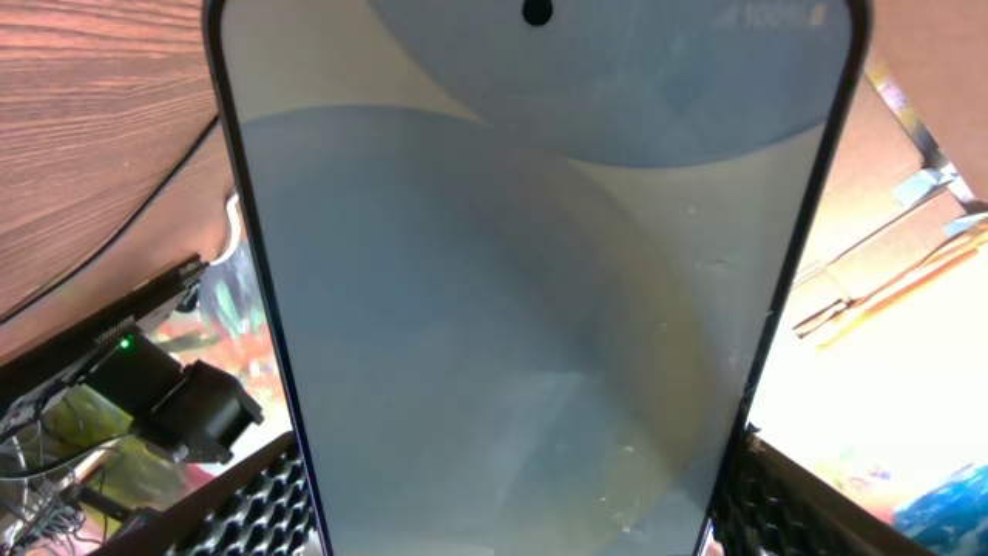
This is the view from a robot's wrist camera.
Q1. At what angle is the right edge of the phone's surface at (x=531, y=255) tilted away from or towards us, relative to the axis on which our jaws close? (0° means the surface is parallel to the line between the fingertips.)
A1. towards us by 2°

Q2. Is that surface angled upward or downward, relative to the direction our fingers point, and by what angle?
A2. 0°

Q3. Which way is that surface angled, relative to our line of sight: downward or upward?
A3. downward

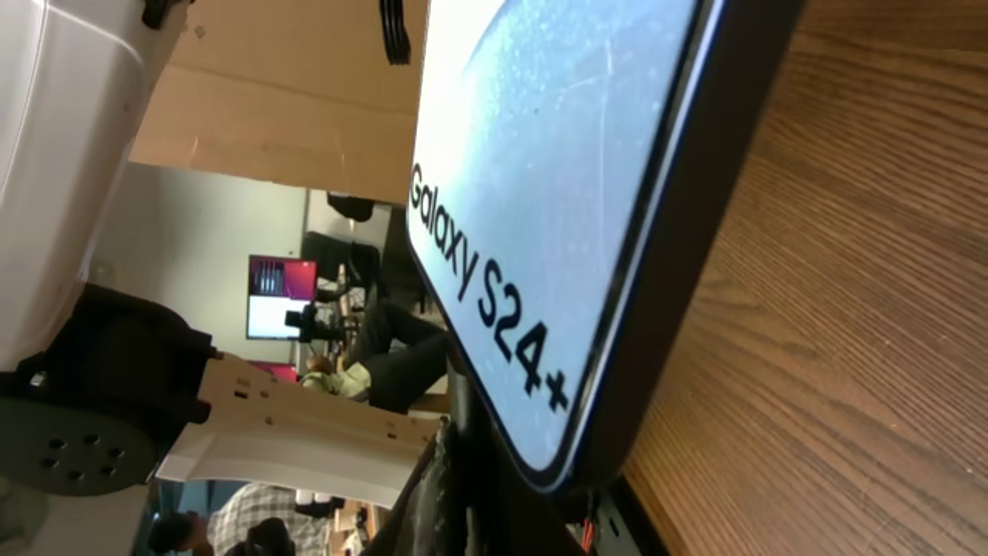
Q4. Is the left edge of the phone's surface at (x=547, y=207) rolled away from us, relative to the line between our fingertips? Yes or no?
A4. yes

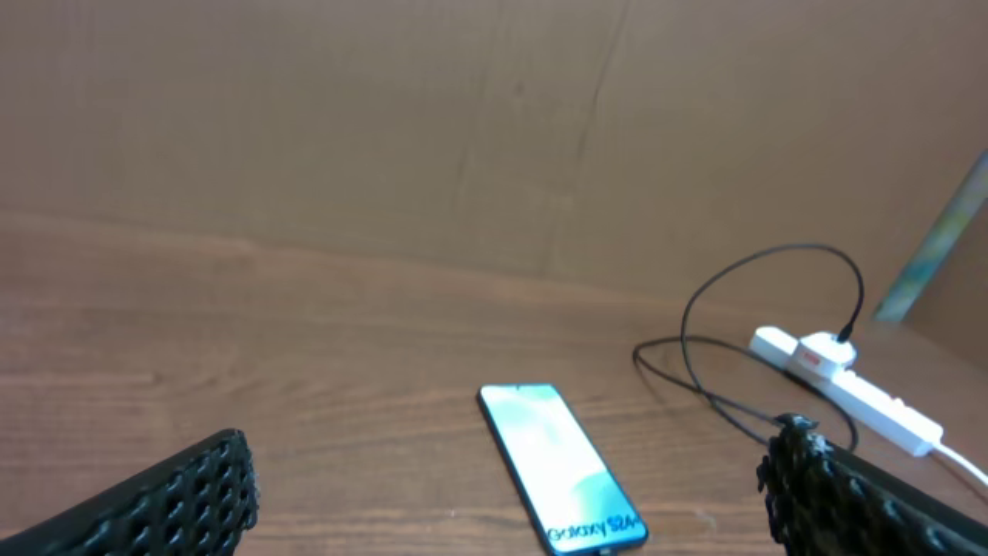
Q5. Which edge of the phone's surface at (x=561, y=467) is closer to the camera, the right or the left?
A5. the left edge

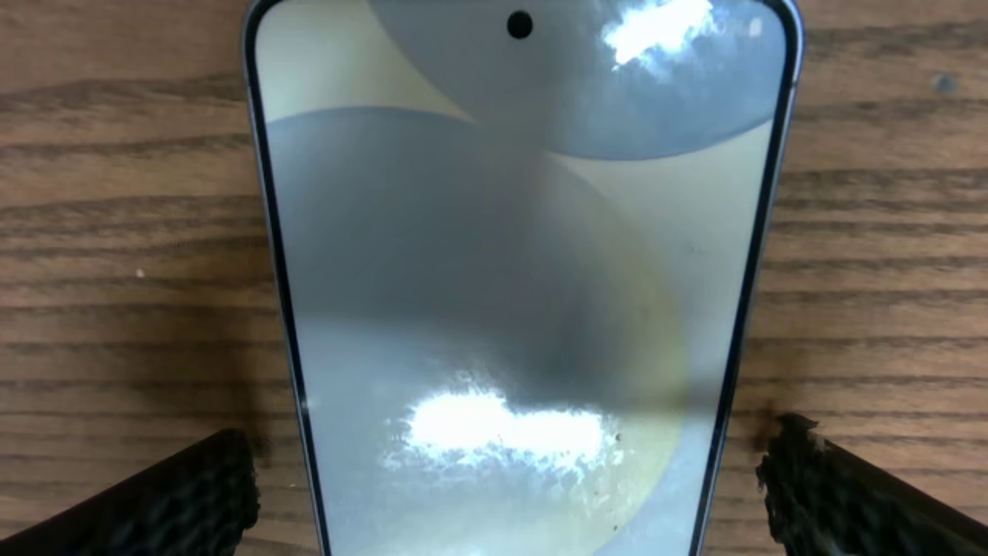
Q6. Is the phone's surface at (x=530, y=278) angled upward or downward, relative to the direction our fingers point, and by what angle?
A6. upward by 6°

